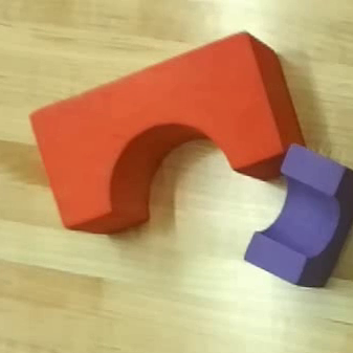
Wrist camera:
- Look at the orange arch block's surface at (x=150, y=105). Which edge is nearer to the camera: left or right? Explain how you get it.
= Normal (right, down, forward): [-0.55, -0.11, -0.82]
Result: The right edge
